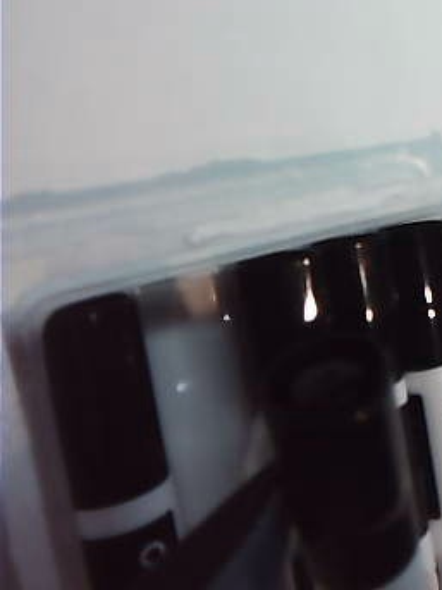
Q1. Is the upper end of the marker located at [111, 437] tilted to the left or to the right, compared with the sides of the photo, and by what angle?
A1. 11° left.

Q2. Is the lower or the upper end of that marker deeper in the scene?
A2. Lower.

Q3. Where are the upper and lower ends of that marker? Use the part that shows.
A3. [85, 299] and [139, 581]

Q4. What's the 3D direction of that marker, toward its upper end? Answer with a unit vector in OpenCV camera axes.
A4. [-0.18, -0.98, -0.12]

